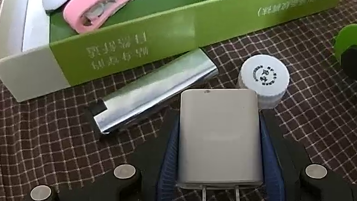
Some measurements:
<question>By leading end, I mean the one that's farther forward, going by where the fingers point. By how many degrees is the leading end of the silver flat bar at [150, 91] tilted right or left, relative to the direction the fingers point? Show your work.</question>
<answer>Ends: right [210, 55]; left [91, 126]
Axis, left to right (right, down, forward): x=0.81, y=-0.52, z=0.26
Fingers: x=0.12, y=-0.45, z=0.89
Result: 54° right</answer>
